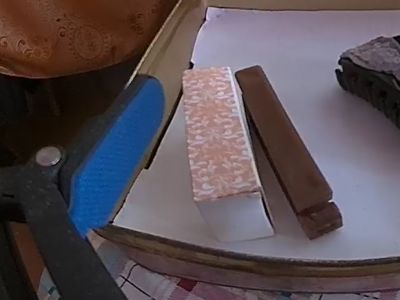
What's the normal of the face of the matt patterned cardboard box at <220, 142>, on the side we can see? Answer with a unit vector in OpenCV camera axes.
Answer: x=-0.22, y=-0.61, z=-0.76
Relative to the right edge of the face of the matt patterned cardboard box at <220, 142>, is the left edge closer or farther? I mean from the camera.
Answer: farther
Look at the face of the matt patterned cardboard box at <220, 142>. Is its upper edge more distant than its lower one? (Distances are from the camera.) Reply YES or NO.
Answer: YES
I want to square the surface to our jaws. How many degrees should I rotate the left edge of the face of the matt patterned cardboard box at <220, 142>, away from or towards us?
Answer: turn it towards us by 2 degrees
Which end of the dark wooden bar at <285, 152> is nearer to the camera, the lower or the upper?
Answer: lower
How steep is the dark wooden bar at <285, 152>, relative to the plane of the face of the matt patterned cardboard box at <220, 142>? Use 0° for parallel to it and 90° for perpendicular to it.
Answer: 1 degree
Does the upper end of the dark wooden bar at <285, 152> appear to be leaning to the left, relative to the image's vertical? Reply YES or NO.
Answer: YES
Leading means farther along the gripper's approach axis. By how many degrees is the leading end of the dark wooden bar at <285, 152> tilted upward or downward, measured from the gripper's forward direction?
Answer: up by 10 degrees
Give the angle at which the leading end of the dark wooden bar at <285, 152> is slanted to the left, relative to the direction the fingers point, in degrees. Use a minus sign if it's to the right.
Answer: 24
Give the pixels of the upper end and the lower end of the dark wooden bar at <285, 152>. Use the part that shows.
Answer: <245, 67> and <329, 233>
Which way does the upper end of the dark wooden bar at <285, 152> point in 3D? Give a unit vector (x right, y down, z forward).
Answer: x=-0.17, y=-0.75, z=0.63
